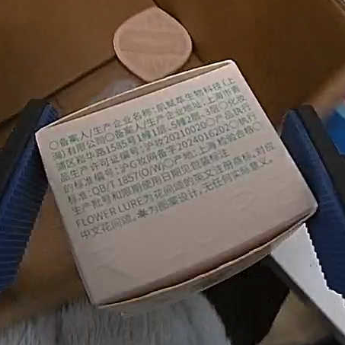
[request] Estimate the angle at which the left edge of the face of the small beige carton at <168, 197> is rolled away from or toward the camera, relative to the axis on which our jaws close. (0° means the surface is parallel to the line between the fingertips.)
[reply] 1° away
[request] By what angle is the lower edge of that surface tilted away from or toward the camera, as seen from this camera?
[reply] 17° toward
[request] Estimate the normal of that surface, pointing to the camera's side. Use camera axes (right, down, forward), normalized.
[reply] x=0.01, y=-0.34, z=-0.94
